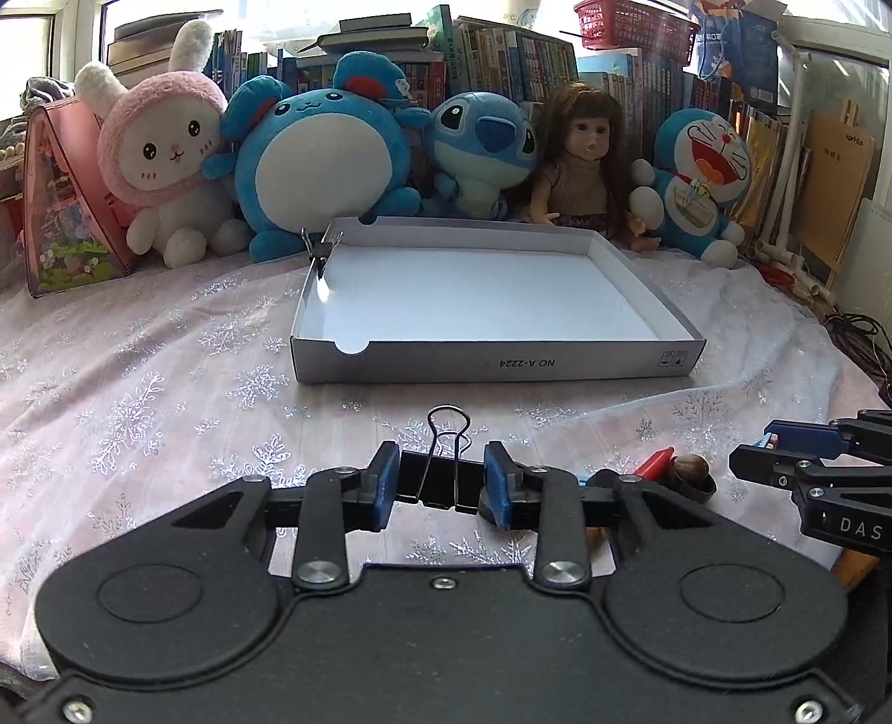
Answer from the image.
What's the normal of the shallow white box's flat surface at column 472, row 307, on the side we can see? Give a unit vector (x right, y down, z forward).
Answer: (0.09, -0.78, -0.62)
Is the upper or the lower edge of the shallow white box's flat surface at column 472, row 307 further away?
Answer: The upper edge
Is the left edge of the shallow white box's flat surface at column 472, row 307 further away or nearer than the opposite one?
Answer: Nearer
